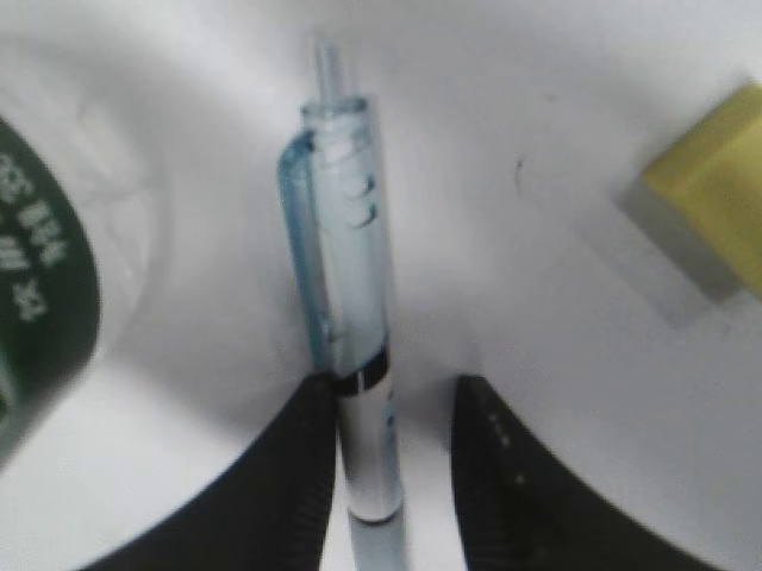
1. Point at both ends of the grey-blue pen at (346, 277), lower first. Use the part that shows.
(378, 520) and (314, 37)
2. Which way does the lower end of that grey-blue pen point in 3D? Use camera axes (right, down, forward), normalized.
x=0.11, y=0.93, z=0.34
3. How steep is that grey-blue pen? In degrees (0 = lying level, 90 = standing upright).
6 deg
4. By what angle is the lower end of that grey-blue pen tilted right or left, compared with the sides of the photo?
8 deg right
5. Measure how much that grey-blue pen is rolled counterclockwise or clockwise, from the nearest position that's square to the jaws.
6 deg counterclockwise
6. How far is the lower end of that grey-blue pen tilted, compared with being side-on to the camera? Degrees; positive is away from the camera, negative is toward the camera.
22
